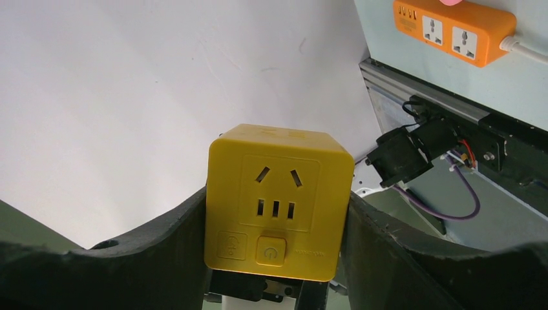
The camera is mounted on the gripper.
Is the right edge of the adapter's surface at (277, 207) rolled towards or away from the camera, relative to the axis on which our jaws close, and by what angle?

2 degrees towards the camera

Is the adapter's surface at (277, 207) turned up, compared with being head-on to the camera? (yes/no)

No

